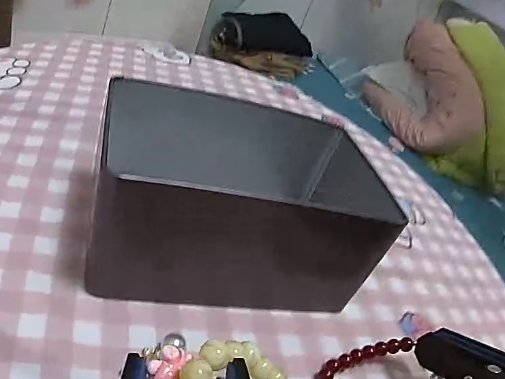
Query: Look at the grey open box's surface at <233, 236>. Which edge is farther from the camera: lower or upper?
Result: The lower edge.
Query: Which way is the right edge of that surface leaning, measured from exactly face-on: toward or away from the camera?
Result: Away from the camera.
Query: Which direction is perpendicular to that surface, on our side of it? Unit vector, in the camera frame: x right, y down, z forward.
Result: x=0.22, y=0.60, z=-0.77
